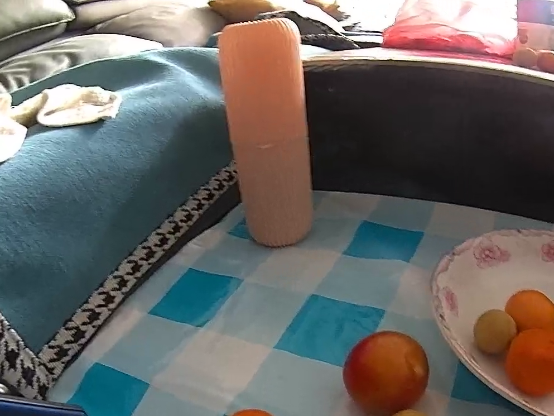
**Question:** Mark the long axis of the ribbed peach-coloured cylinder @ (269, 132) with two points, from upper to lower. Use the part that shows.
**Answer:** (260, 20) and (281, 246)

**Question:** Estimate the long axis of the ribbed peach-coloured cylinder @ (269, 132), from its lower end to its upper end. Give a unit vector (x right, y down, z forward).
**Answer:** [-0.10, -0.90, -0.42]

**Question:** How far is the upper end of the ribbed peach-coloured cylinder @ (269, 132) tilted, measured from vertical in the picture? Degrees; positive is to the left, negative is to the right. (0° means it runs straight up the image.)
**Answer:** 5

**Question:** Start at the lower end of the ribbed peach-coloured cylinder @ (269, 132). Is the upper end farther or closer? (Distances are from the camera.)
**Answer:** Closer.

